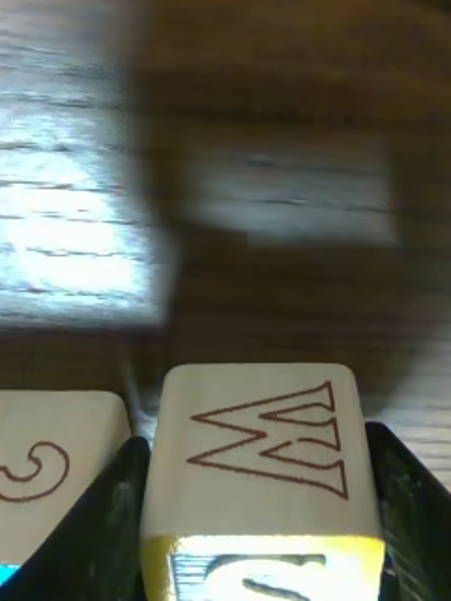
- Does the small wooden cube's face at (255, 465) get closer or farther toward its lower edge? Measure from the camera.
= closer
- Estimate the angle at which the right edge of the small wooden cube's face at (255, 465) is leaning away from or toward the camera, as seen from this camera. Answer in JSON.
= {"direction": "toward", "degrees": 1}
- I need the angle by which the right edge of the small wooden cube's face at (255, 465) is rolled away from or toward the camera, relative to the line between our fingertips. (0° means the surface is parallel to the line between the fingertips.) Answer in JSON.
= {"direction": "toward", "degrees": 2}
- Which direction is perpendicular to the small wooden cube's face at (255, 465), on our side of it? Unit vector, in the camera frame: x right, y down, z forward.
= (-0.04, -0.77, -0.63)
